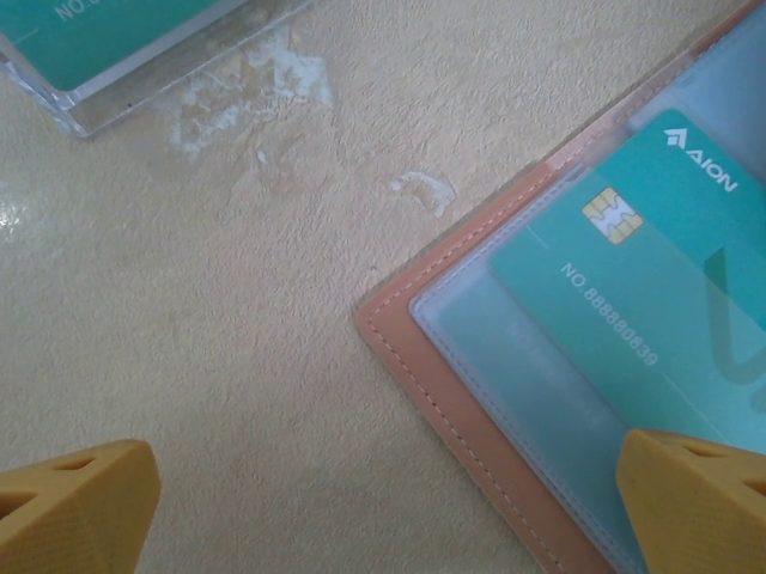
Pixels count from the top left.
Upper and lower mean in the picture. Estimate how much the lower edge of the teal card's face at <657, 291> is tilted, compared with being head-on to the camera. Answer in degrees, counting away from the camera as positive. -4
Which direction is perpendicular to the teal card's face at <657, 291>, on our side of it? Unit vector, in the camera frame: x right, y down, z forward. (-0.07, -0.07, -1.00)
